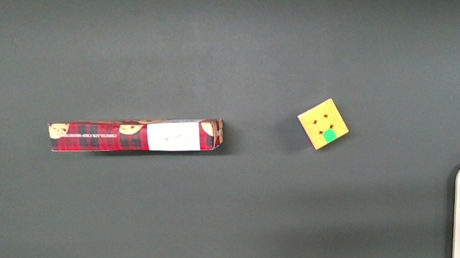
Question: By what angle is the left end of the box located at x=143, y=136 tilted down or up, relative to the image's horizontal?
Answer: 0°.

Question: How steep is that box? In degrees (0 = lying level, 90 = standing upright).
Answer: 8°.

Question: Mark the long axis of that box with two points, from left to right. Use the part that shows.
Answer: x=49, y=136 and x=223, y=135

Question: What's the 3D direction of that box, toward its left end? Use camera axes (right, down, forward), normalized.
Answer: x=-1.00, y=0.01, z=0.00

